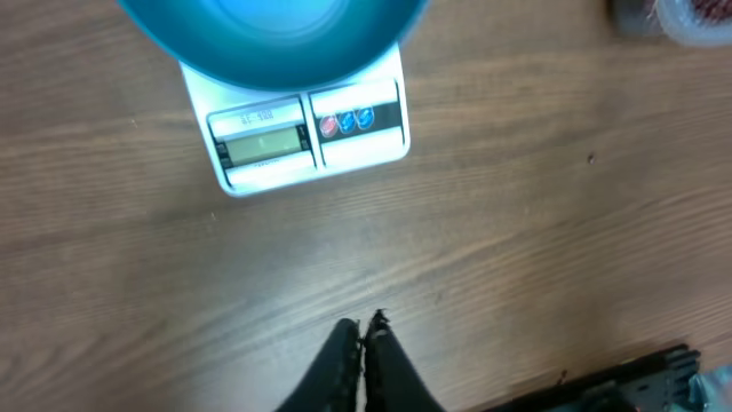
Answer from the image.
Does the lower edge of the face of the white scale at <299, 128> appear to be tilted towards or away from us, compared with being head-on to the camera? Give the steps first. Normal (right, down, forward): [0.24, 0.36, -0.90]
Result: away
